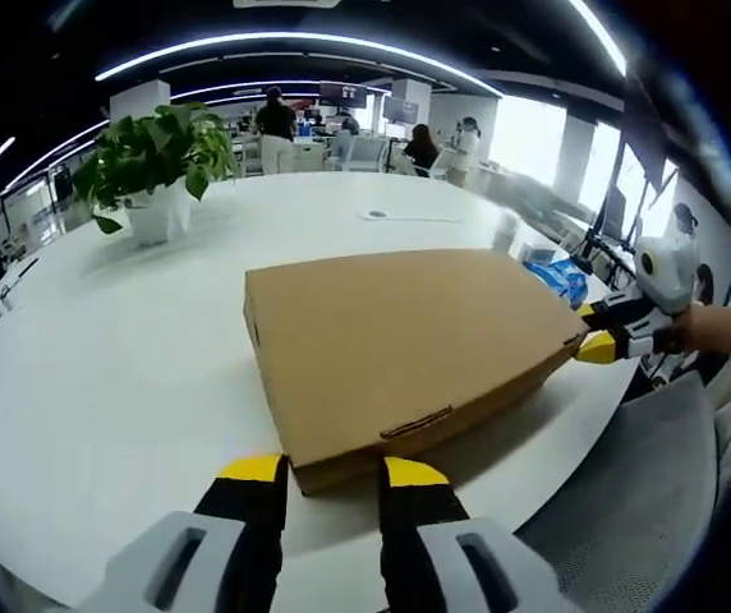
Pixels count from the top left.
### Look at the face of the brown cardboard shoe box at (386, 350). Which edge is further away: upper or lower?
Upper

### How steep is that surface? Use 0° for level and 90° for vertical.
2 deg

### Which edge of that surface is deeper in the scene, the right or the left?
Right

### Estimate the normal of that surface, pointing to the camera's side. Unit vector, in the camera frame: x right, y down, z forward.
[0.13, -0.77, -0.63]

